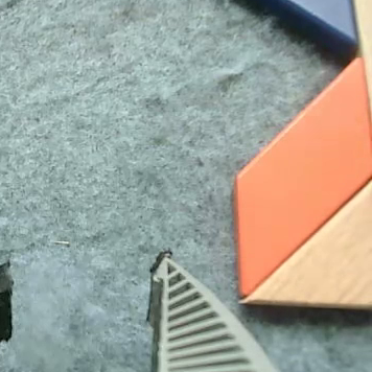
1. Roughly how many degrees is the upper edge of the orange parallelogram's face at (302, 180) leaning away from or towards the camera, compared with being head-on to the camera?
away by 13 degrees
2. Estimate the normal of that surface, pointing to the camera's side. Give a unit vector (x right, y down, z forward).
[-0.07, -0.21, -0.98]
